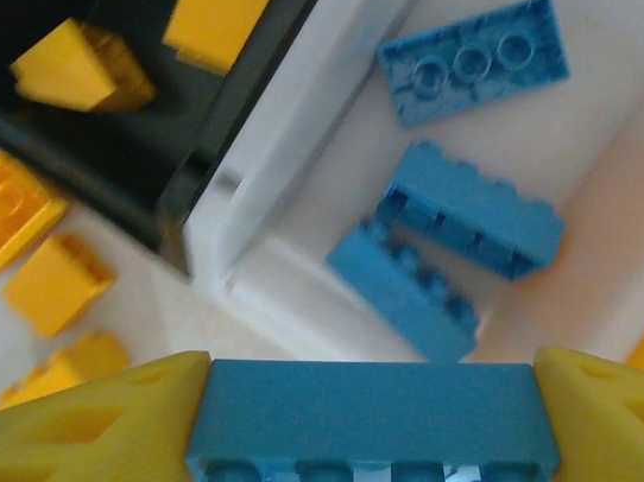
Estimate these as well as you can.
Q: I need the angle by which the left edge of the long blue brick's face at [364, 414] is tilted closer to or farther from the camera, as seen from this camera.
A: farther from the camera by 3°
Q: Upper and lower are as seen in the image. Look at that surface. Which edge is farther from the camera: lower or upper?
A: the upper edge
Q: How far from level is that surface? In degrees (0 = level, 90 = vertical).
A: 59°
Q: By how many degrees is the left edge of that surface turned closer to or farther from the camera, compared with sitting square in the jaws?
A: farther from the camera by 2°
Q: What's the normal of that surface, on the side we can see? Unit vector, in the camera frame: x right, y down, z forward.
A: [-0.11, -0.73, -0.67]
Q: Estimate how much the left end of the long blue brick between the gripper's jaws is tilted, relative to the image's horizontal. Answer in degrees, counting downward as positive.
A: 1
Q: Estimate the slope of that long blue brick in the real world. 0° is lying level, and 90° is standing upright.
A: 5°
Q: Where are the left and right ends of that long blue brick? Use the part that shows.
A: [191, 421] and [552, 416]
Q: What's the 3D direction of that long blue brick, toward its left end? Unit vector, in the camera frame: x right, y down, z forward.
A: [-0.99, 0.02, 0.13]
